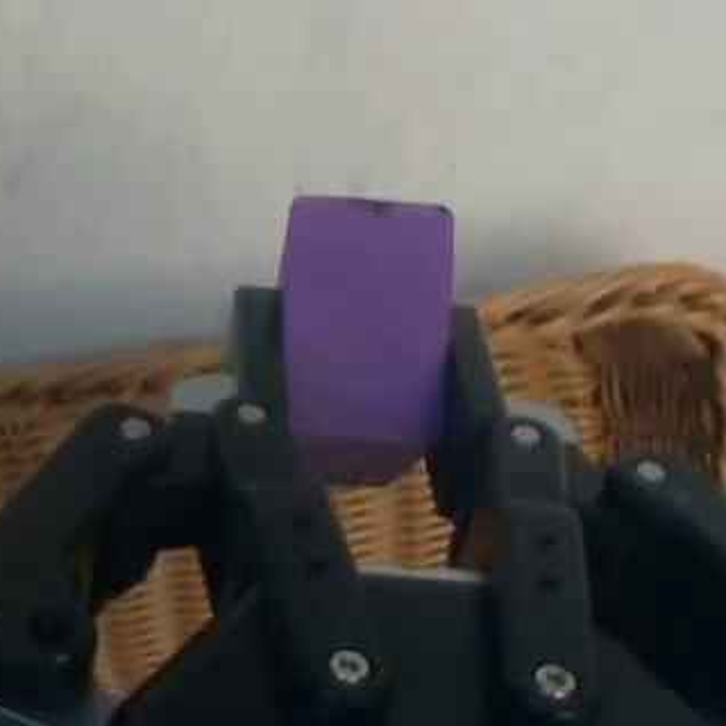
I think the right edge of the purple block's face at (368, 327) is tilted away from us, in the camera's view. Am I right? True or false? true
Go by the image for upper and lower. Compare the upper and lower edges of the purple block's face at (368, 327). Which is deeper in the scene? the upper edge
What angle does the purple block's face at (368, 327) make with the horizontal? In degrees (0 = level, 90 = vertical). 47°
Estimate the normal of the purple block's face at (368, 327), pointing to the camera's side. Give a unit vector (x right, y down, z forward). [0.15, -0.34, -0.93]
